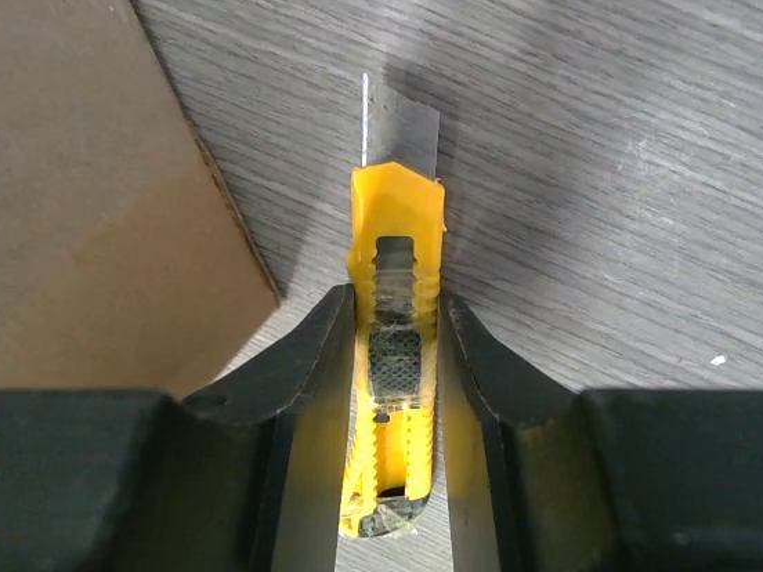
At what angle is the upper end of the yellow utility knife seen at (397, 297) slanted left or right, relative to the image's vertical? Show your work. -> Ends: upper (399, 76); lower (395, 537)
Result: 0°
